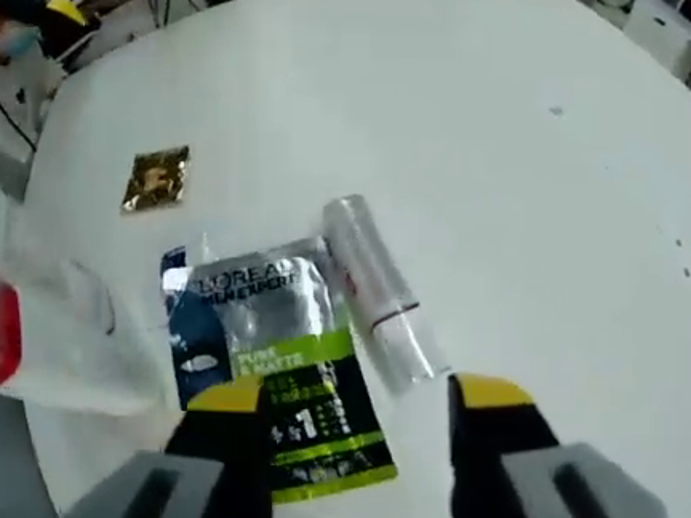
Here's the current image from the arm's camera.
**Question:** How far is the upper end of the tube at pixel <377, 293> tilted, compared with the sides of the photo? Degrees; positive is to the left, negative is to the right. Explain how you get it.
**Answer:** Ends: upper <333, 200>; lower <421, 384>
Result: 26

